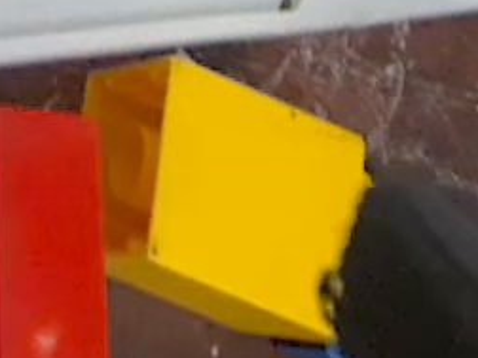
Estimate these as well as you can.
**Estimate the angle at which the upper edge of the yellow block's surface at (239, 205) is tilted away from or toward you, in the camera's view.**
Away from me by 2°

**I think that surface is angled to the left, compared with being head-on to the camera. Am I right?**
No

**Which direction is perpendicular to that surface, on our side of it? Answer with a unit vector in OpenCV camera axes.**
(0.54, -0.04, -0.84)

